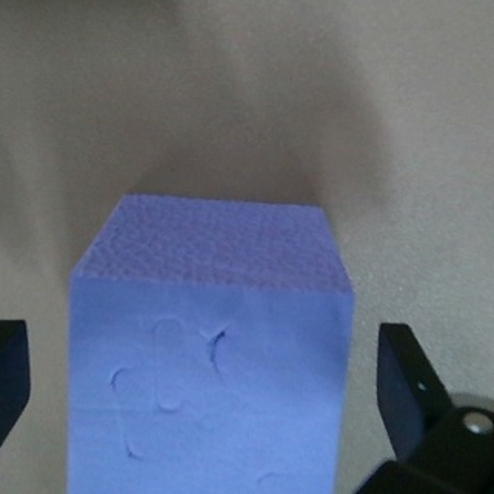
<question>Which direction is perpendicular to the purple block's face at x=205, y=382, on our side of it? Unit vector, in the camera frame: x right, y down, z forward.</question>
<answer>[0.01, 0.34, -0.94]</answer>
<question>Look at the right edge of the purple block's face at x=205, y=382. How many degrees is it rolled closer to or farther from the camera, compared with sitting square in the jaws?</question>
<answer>0 degrees</answer>
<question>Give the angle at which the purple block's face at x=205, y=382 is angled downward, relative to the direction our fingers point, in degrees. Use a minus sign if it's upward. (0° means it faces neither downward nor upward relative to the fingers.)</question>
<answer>4</answer>
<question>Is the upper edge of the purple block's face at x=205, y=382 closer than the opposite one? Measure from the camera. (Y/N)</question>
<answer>Y</answer>
